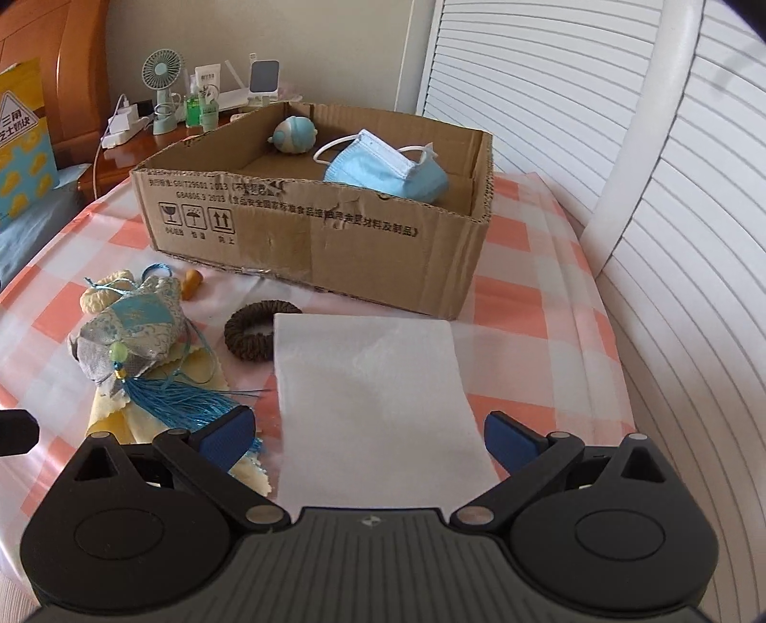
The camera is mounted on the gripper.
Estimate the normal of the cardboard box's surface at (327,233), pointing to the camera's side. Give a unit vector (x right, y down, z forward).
x=-0.24, y=0.66, z=-0.71

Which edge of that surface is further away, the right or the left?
Left.

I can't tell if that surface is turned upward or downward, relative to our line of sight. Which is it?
Down.

